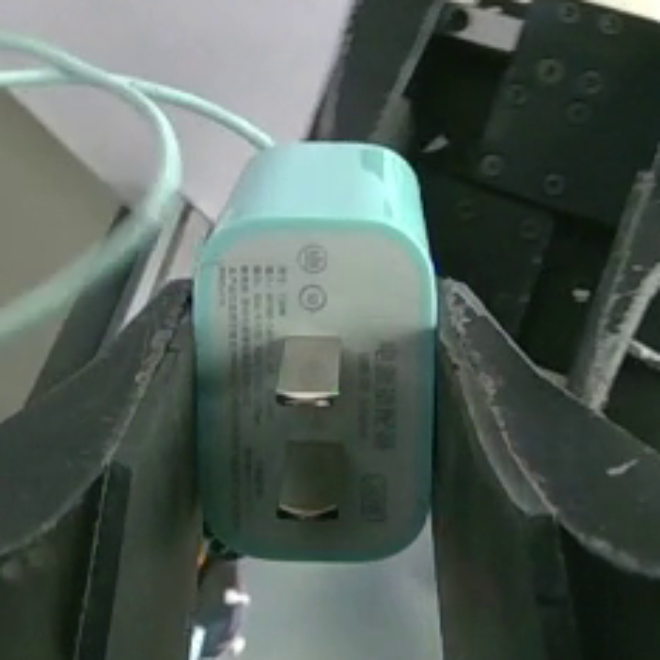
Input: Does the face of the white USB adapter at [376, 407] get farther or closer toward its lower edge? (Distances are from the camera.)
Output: Farther.
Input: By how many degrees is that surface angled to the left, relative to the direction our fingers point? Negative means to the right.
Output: 2
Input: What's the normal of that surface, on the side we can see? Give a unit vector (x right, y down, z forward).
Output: (-0.02, 0.30, -0.95)
